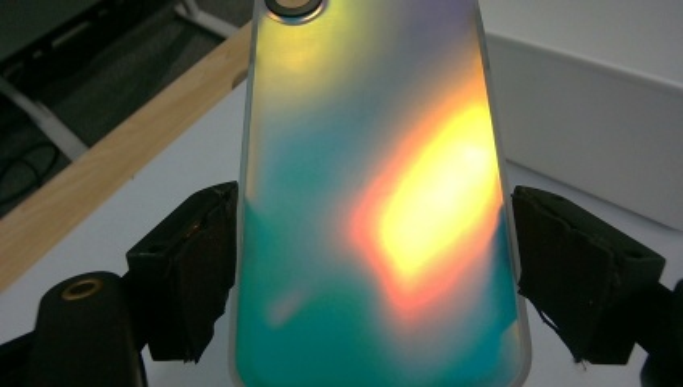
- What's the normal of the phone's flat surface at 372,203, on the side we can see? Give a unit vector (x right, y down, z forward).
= (-0.06, -0.22, -0.97)
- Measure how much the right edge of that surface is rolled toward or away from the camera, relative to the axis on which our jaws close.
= 4° toward
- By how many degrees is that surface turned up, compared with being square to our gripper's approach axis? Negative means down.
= 30
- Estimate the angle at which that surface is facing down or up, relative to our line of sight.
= 11° up
